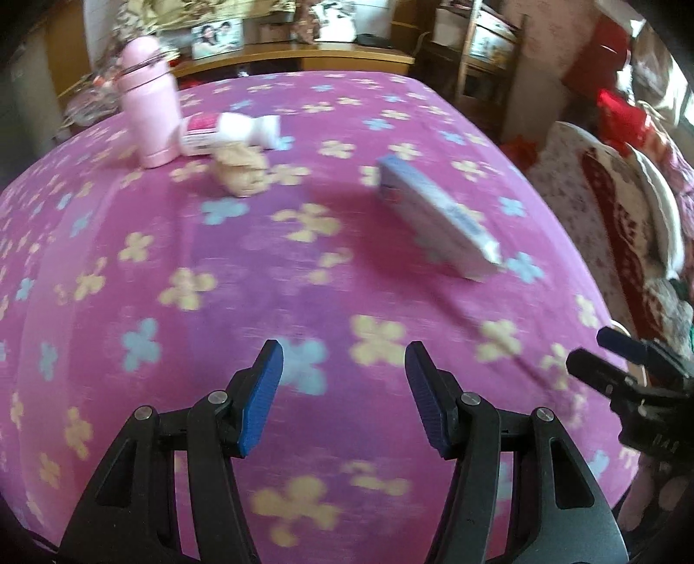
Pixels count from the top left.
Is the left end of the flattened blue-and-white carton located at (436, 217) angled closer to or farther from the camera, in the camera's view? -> Farther from the camera.
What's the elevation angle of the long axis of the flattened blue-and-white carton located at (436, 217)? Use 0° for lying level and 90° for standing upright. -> 2 degrees.
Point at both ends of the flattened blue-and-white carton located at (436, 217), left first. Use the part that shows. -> (374, 164) and (493, 275)
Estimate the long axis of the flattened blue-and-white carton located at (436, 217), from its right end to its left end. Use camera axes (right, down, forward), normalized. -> x=-0.59, y=-0.73, z=0.34
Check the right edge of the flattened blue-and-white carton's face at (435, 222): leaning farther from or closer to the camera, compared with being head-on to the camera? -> Closer to the camera.
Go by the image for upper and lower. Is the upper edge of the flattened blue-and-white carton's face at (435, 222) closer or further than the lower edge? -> Closer.
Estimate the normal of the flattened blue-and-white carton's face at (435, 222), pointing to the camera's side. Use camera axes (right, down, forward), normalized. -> x=-0.80, y=0.56, z=-0.22
